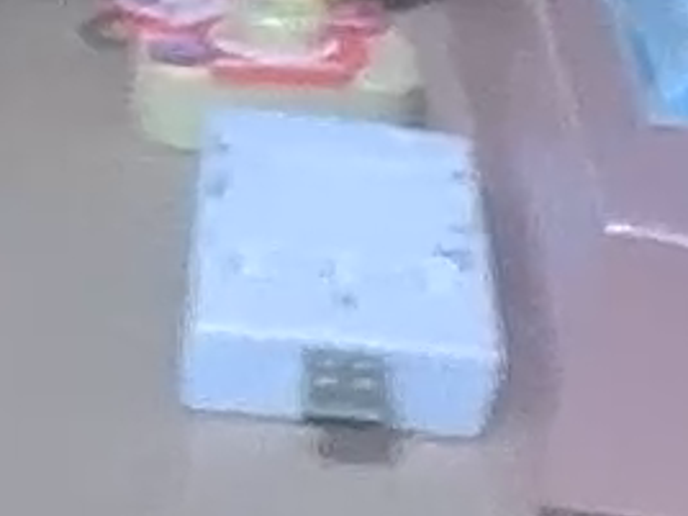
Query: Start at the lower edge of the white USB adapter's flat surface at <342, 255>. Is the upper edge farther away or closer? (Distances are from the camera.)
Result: Farther away
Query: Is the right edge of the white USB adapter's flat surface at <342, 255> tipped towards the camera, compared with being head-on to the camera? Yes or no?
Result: No
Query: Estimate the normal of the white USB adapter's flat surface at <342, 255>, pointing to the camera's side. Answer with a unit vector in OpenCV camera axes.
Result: x=0.14, y=-0.85, z=-0.51
